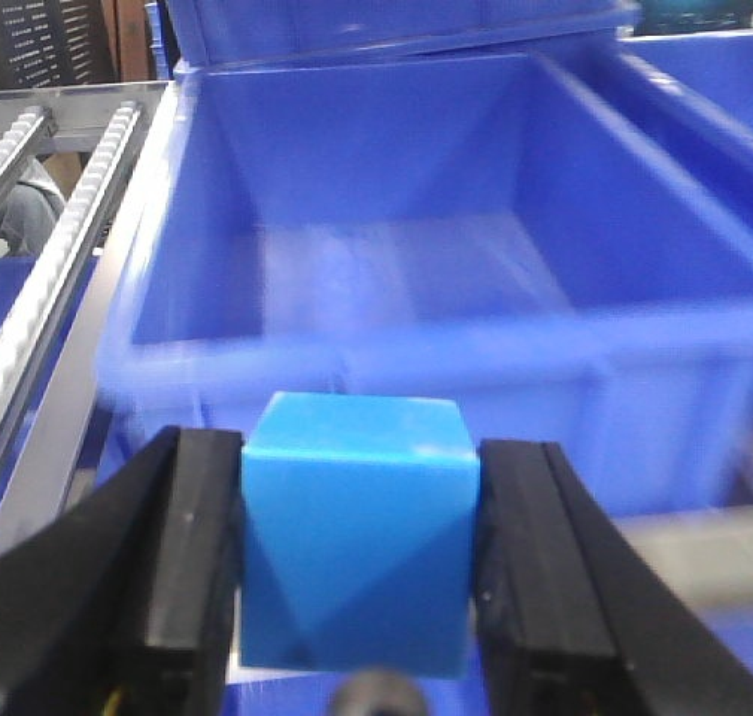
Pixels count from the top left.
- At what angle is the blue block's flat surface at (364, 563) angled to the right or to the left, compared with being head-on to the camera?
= To the right by 2°.
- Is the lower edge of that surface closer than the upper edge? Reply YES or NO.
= NO
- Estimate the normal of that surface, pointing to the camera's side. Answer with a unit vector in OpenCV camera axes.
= [0.05, 0.35, -0.94]
